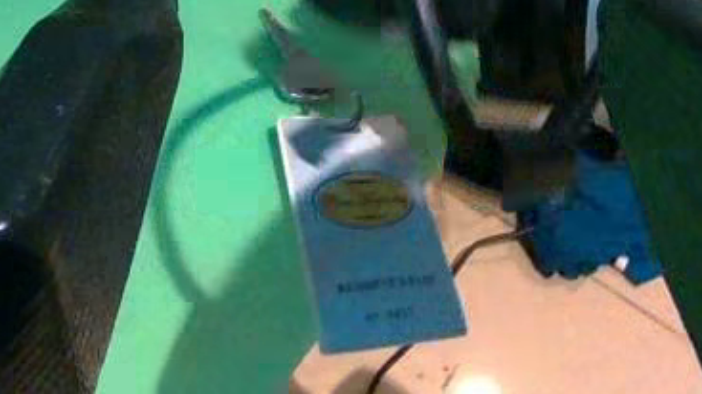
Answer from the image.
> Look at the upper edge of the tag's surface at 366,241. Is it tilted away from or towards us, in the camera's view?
Away
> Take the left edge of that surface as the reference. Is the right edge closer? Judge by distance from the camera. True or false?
False
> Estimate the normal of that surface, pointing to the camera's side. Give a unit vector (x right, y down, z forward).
[0.27, -0.46, -0.85]
